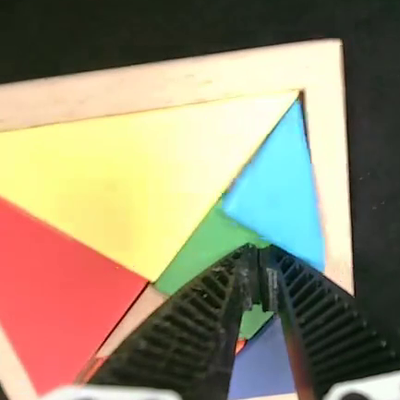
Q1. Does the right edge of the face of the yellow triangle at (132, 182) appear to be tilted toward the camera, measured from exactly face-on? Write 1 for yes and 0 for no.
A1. 1

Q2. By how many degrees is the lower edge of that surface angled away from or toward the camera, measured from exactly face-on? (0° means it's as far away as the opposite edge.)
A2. 22° away

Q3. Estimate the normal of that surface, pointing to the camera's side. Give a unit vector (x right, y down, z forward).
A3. x=-0.14, y=0.40, z=-0.91

